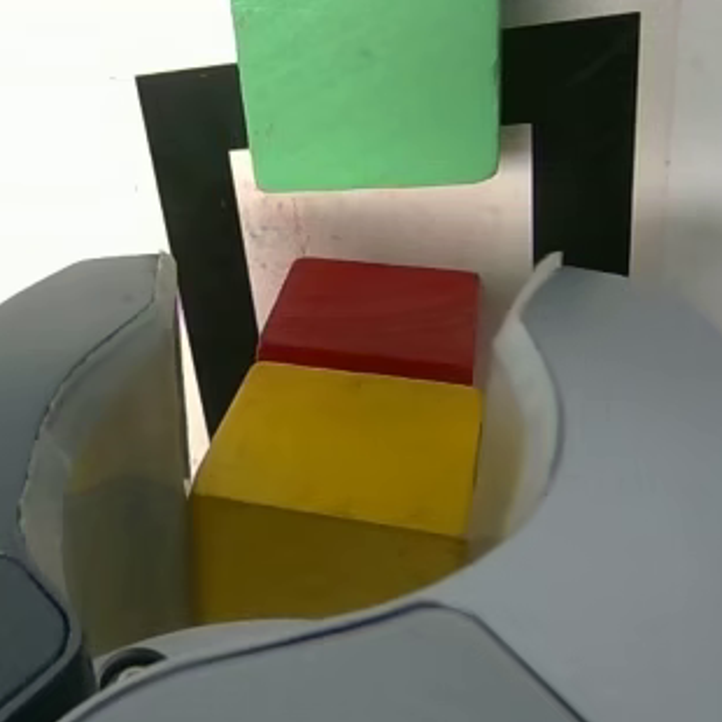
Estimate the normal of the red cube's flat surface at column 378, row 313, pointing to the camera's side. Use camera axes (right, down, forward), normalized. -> [0.05, -0.84, -0.54]
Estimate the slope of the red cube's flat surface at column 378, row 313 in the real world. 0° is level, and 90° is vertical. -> 88°
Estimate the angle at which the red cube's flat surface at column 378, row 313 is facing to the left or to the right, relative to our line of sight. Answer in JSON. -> {"direction": "right", "degrees": 7}
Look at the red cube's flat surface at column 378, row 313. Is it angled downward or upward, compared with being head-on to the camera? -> up
